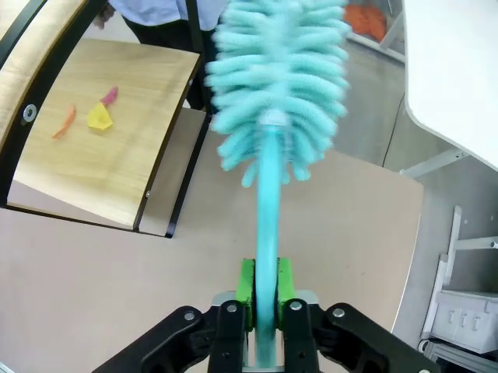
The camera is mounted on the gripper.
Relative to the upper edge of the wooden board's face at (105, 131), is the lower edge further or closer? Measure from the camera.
Closer.
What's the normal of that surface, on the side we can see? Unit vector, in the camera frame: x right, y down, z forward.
[0.05, -0.21, -0.98]
